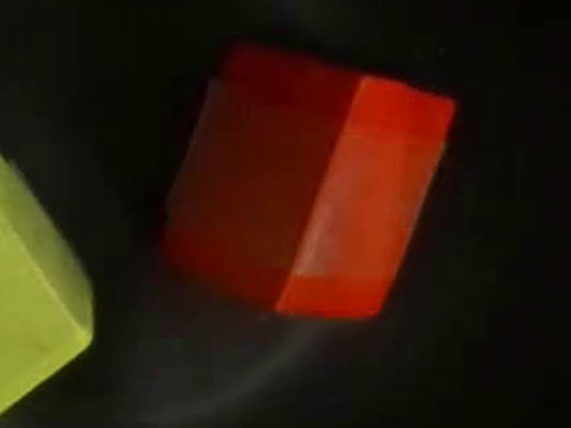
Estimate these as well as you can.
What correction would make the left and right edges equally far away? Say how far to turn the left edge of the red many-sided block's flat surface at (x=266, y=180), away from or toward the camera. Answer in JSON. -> {"turn": "toward", "degrees": 46}
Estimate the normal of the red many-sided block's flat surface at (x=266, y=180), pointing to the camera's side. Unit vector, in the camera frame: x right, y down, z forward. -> (-0.70, -0.19, -0.69)
